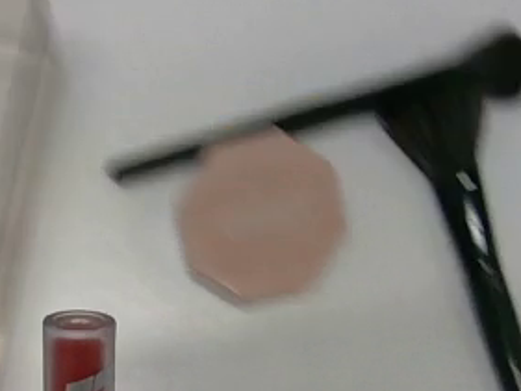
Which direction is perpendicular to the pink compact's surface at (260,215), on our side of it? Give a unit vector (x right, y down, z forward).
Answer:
[0.18, -0.08, -0.98]
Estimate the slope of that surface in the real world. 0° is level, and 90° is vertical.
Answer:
5°
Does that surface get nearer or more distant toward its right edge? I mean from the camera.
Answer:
more distant
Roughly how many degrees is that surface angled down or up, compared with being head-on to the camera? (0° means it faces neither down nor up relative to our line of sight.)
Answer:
up by 3°
